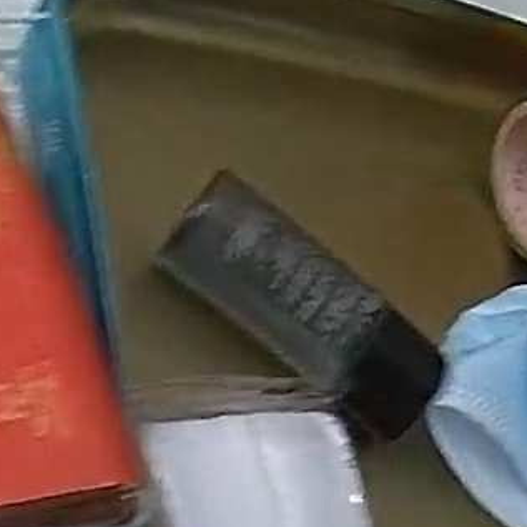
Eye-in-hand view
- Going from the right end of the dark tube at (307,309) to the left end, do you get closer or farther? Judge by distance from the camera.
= Closer.
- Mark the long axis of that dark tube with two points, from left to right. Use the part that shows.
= (187,207) and (422,415)
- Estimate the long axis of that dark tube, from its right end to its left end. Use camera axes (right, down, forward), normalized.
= x=-0.77, y=-0.62, z=-0.14
